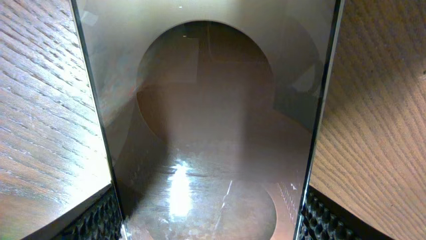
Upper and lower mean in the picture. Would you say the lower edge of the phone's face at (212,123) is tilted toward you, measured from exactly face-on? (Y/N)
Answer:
N
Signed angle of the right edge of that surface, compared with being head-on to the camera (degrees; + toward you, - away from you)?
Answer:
1
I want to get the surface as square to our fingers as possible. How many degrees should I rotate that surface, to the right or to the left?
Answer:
0 deg
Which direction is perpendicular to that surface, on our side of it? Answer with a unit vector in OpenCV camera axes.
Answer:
[-0.02, 0.40, -0.92]
